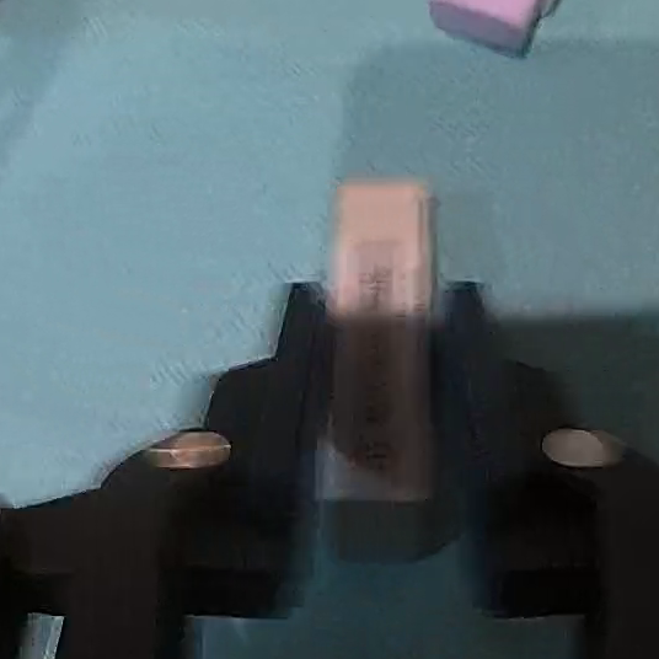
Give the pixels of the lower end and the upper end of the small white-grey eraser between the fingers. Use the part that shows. (382, 555) and (382, 179)
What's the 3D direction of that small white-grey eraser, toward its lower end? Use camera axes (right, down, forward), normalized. (-0.02, 0.99, -0.17)
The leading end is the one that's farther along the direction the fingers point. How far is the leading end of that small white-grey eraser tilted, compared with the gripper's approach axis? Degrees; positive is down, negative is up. -49
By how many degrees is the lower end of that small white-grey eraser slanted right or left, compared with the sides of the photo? 0 degrees
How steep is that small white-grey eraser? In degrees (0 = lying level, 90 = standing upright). 2 degrees
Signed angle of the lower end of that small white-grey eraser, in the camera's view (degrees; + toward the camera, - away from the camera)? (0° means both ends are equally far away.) 7
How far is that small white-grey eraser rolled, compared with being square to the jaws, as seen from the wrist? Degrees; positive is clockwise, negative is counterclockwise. 0
